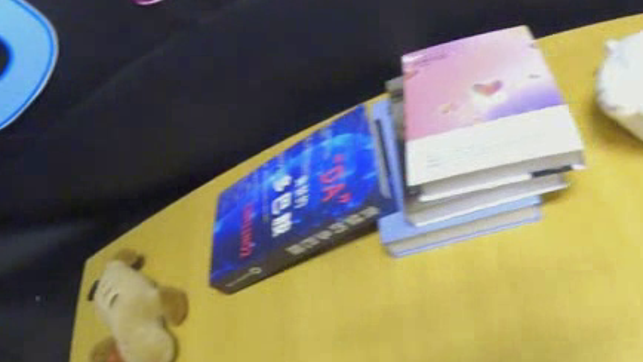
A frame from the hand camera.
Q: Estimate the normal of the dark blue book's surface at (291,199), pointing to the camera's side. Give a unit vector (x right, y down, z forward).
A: x=-0.63, y=-0.53, z=-0.57
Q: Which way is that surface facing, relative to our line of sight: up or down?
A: up
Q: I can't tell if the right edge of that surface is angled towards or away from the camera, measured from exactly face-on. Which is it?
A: towards
